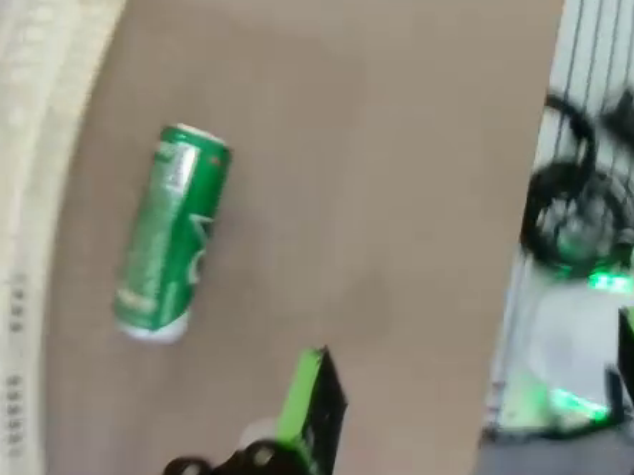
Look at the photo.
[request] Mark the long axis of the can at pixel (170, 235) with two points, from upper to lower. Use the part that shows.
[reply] (202, 130) and (145, 341)
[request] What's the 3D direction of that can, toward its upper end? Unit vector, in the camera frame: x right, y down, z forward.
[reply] (0.29, -0.96, -0.03)
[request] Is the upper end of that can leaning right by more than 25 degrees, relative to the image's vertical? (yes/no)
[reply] no
